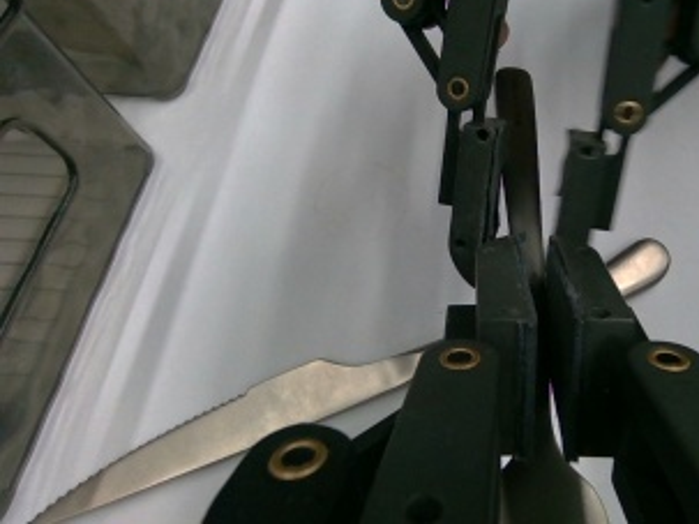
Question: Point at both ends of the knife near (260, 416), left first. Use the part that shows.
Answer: (33, 509) and (420, 351)

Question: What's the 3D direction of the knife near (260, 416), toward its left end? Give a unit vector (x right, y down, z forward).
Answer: [-0.94, 0.35, 0.05]

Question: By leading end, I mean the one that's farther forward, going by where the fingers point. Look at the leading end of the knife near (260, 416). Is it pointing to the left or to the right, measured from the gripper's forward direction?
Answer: To the right

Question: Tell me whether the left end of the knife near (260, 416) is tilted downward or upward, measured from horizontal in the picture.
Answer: Downward

